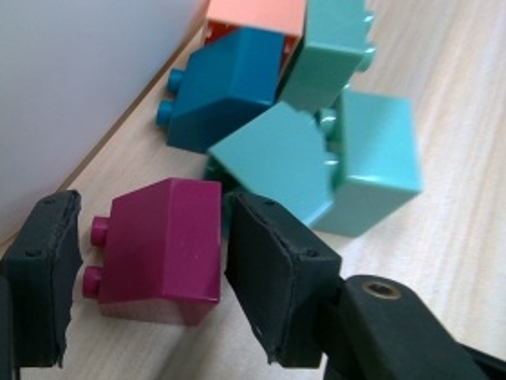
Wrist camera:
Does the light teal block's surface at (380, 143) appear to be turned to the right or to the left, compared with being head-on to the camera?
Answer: right
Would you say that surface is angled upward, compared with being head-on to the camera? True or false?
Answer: true
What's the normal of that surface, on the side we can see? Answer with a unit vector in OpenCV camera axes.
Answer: x=0.30, y=-0.48, z=-0.83
